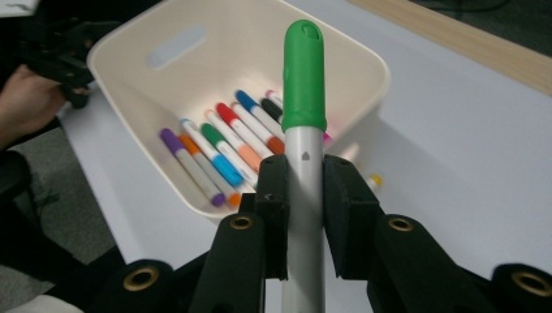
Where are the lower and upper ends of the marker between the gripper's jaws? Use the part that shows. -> (306,312) and (304,20)
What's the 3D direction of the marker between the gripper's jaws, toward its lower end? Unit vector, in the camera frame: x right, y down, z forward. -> x=-0.02, y=0.97, z=-0.24
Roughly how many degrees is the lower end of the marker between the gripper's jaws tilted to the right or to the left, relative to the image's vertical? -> 0 degrees
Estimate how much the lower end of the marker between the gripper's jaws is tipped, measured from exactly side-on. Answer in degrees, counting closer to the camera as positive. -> 16
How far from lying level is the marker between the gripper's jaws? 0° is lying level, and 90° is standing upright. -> 15 degrees
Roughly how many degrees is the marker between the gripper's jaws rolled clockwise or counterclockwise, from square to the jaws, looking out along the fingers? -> 1 degree clockwise
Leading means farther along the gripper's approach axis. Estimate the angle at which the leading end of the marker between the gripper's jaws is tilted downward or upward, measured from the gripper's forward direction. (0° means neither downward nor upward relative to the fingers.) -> 58 degrees upward
